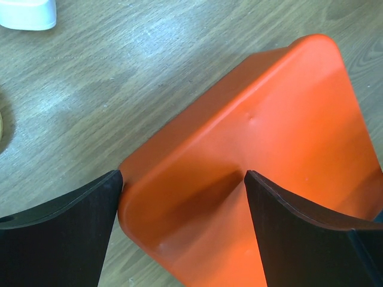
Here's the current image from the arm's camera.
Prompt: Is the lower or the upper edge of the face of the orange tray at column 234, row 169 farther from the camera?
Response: Lower.

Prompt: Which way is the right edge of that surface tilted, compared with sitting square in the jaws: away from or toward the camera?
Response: Away.

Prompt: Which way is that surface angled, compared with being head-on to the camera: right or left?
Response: Right.

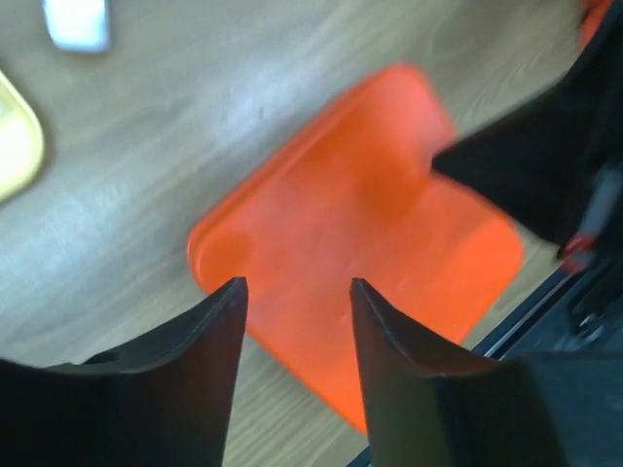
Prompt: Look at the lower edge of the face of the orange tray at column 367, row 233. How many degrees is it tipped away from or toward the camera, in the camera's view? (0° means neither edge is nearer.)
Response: 6° away.

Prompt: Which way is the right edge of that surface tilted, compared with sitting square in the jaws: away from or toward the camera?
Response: Away.

